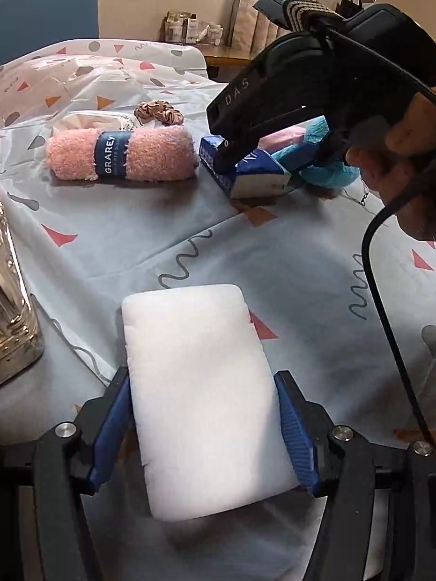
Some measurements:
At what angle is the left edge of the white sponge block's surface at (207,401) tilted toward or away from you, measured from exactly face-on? Toward by 7°
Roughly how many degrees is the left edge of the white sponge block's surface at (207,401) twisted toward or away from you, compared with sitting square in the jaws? Toward by 5°
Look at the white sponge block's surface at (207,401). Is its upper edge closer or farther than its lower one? Farther
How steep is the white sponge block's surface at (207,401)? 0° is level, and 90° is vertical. 2°
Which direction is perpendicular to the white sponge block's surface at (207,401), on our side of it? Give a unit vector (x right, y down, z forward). x=0.14, y=-0.59, z=-0.80
